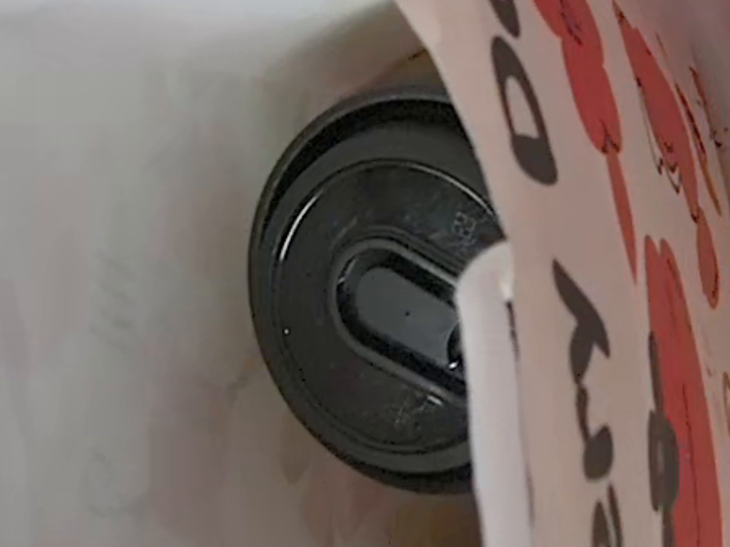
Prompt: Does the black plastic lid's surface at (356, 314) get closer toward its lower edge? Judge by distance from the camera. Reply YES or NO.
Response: NO

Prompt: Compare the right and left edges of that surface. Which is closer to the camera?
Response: right

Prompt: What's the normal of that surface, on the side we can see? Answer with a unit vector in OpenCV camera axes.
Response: (-0.31, 0.12, -0.94)

